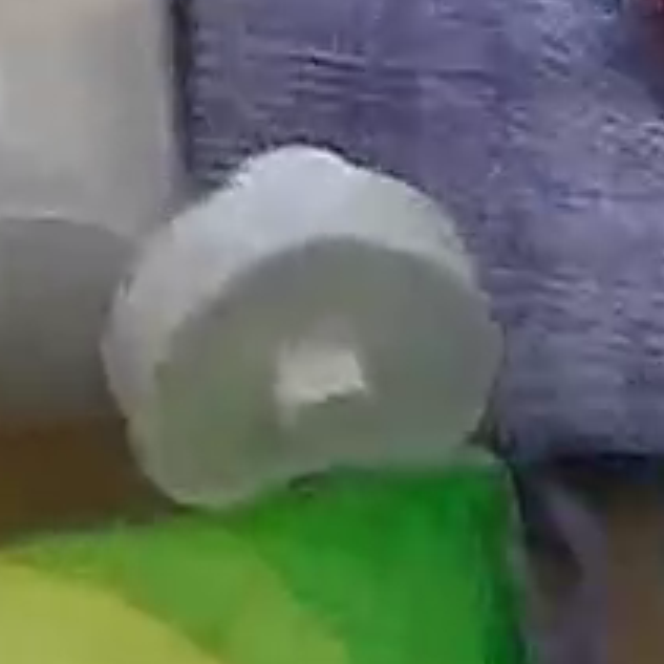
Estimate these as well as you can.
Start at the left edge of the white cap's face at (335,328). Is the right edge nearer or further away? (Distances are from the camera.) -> further away
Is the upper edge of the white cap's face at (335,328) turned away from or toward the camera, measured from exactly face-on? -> toward the camera
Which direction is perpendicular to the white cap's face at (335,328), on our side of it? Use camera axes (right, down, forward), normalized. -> x=0.19, y=0.45, z=-0.87
